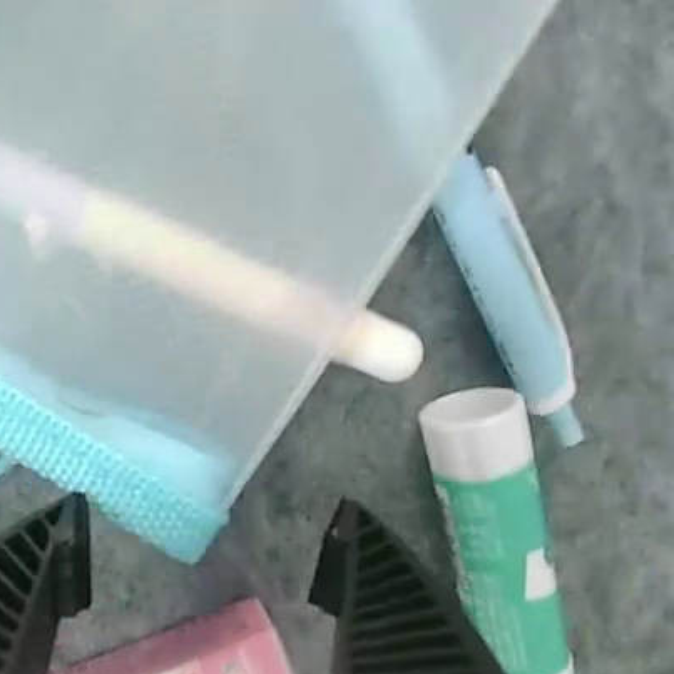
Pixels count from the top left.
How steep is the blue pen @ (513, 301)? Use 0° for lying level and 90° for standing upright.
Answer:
0 deg
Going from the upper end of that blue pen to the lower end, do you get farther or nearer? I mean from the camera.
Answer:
farther
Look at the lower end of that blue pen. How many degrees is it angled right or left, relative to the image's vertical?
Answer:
right by 22 deg
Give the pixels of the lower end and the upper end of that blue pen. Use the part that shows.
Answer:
(572, 445) and (456, 159)
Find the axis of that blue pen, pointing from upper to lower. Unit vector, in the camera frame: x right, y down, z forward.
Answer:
(0.41, 0.87, 0.27)
